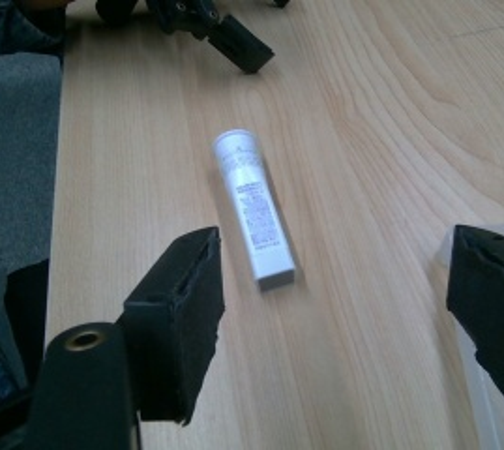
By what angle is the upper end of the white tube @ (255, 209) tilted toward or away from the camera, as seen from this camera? away by 33°
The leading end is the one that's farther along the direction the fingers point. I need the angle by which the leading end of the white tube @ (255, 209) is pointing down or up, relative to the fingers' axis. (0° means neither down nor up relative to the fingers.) up by 43°
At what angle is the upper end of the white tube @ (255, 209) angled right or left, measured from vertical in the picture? left by 19°
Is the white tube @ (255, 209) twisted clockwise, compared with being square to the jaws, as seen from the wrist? no
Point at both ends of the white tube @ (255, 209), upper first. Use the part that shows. (228, 131) and (281, 285)
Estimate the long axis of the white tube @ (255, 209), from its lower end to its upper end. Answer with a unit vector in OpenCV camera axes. (-0.27, -0.82, 0.50)
